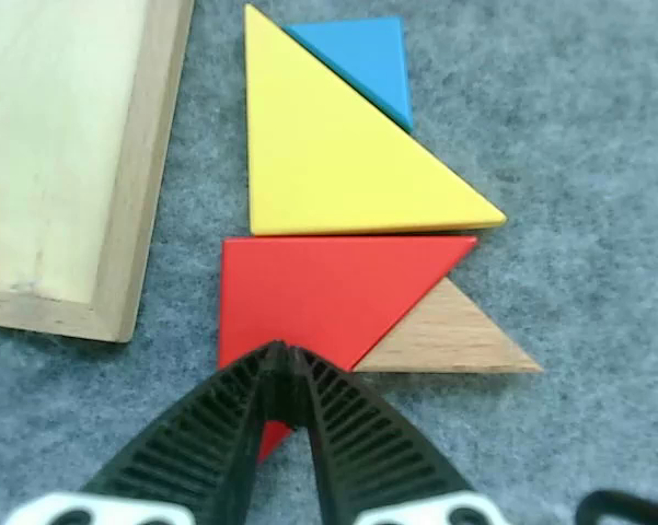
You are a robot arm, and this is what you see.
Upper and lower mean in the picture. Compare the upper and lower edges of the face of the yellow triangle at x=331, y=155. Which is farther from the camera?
upper
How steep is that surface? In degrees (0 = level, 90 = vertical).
2 degrees
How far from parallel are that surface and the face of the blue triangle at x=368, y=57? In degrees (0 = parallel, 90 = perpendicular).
2 degrees
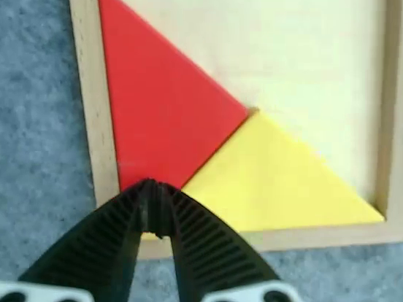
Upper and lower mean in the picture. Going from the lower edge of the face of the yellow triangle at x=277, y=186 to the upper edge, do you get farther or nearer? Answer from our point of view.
nearer
